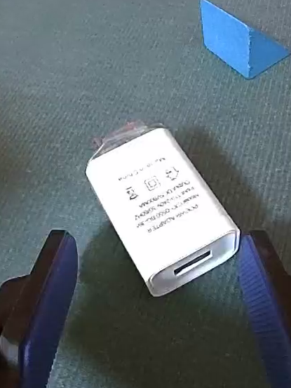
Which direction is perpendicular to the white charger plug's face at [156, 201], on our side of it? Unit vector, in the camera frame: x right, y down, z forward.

[-0.16, -0.51, -0.84]

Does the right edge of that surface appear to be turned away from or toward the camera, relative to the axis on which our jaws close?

Toward the camera.

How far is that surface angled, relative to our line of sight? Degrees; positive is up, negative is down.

30

